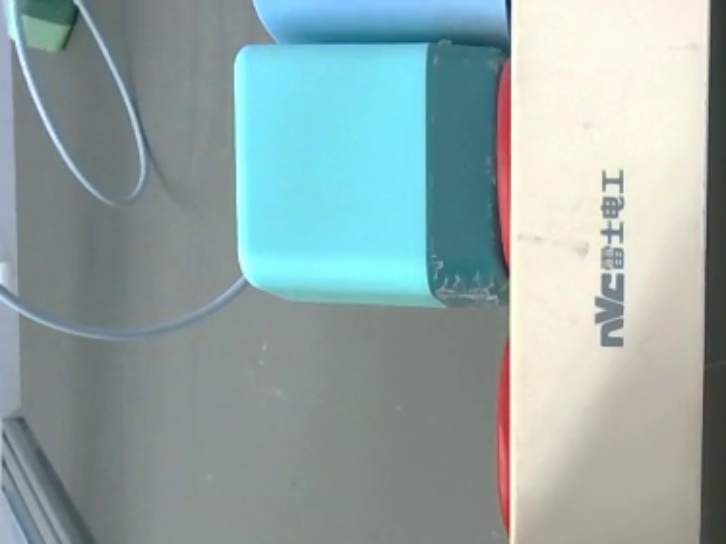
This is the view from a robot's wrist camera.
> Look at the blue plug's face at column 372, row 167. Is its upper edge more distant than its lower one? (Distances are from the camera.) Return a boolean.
True
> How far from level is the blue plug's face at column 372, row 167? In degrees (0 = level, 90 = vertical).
33°.
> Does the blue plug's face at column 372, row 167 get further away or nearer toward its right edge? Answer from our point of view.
Nearer.
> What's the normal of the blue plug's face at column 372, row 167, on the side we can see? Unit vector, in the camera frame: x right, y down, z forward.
x=-0.46, y=-0.14, z=-0.88
